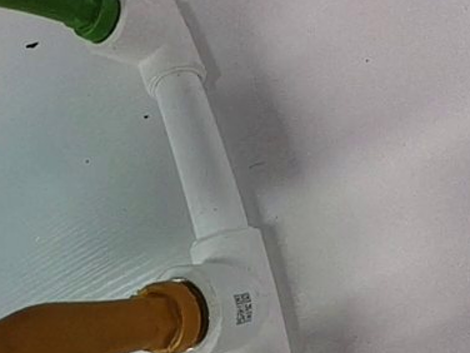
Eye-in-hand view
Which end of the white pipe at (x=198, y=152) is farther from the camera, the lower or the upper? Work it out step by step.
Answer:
Ends: upper (x=172, y=72); lower (x=221, y=232)
Axis, lower to upper (right, down, forward): (-0.27, -0.90, 0.34)
Result: upper
